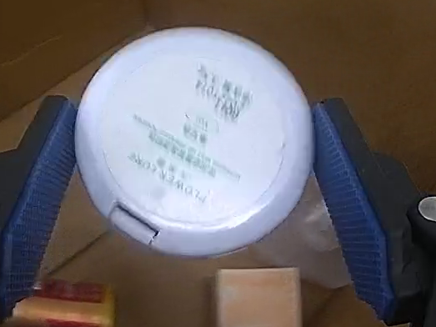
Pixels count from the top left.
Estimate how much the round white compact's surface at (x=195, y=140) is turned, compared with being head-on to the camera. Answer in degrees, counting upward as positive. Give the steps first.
Normal (right, down, forward): (0.08, -0.20, -0.98)
Result: 14

